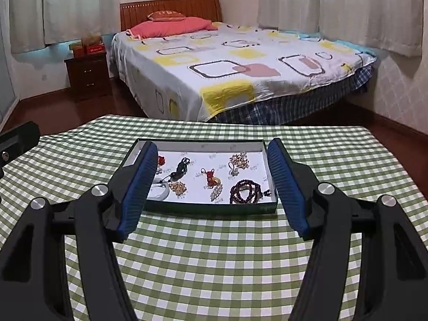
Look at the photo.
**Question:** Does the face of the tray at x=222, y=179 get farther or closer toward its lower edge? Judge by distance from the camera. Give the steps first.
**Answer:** Normal (right, down, forward): x=-0.04, y=-0.78, z=-0.63
Result: closer

